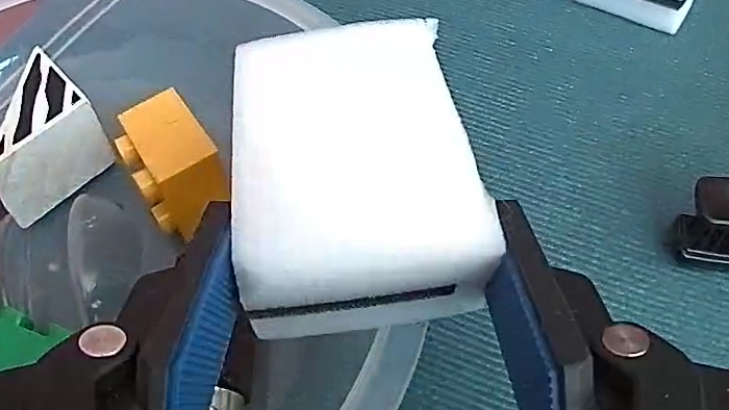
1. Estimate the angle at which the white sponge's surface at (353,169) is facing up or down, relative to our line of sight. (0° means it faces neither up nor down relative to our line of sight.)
Up by 32°
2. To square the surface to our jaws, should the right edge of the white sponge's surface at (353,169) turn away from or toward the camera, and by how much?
Turn it away from the camera by 3°
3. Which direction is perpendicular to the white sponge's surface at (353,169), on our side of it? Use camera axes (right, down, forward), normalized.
x=-0.05, y=-0.48, z=-0.87
